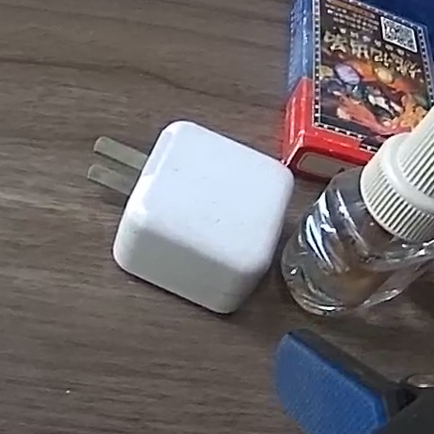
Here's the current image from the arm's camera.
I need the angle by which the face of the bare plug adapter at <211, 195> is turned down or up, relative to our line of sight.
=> up by 34 degrees
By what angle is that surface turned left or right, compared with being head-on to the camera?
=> right by 19 degrees
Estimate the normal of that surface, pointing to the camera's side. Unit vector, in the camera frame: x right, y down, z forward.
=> x=0.28, y=-0.52, z=-0.81
